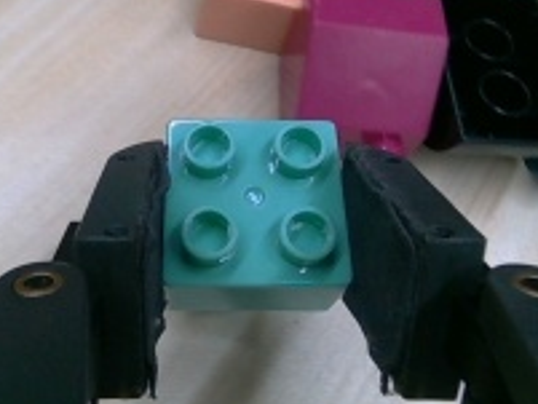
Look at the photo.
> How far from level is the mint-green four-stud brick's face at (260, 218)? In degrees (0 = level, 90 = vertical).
8°.
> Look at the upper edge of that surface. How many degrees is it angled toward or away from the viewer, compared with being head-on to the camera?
Away from the viewer by 23°.
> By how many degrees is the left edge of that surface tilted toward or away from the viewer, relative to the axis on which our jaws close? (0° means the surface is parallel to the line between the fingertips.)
Away from the viewer by 1°.
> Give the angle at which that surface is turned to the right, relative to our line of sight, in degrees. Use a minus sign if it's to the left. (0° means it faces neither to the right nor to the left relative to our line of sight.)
4
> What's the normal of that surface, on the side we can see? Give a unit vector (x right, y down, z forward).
x=0.07, y=-0.42, z=-0.91
